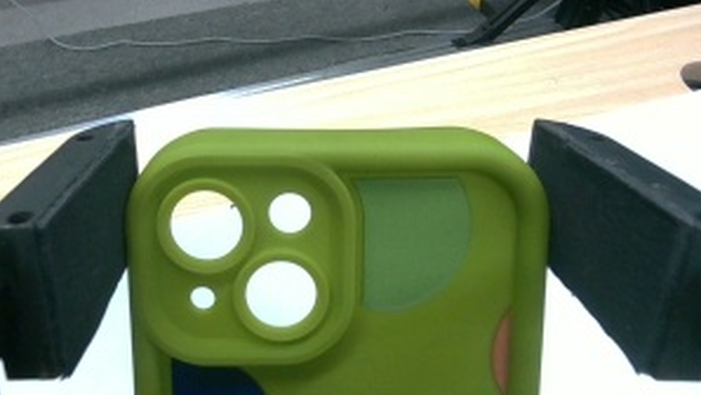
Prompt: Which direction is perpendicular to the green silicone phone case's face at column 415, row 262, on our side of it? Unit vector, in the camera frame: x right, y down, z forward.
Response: x=0.12, y=0.24, z=-0.96

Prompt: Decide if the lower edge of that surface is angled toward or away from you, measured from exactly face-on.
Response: away

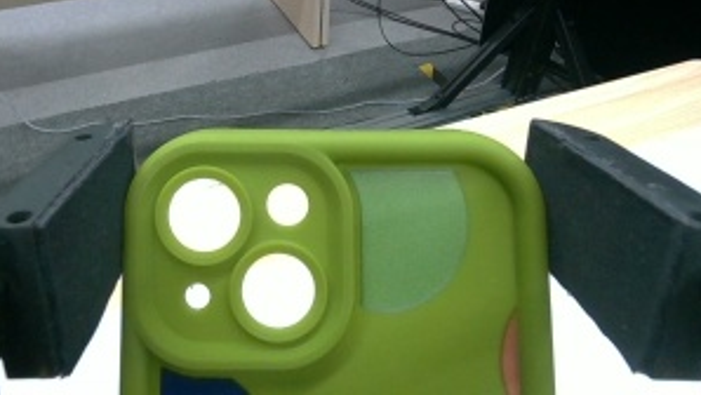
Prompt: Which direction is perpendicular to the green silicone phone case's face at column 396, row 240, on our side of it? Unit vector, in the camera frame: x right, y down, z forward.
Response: x=0.15, y=0.10, z=-0.98

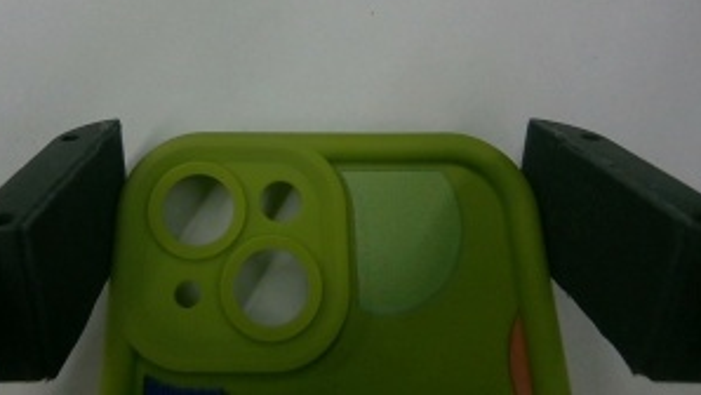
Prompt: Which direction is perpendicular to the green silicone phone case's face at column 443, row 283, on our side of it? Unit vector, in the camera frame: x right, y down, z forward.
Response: x=0.15, y=-0.14, z=-0.98

